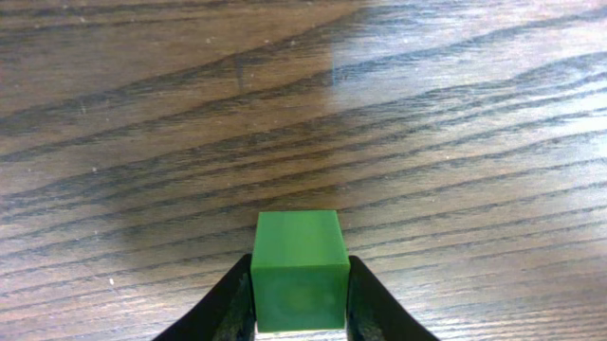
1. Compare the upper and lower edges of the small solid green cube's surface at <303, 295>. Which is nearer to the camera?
the upper edge
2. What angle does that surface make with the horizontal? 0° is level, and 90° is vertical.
5 degrees
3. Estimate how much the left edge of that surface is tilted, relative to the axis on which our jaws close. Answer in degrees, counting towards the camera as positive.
2
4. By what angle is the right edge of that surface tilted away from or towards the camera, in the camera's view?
2 degrees away from the camera
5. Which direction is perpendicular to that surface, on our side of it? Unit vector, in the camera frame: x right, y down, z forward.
(0.02, 0.34, -0.94)
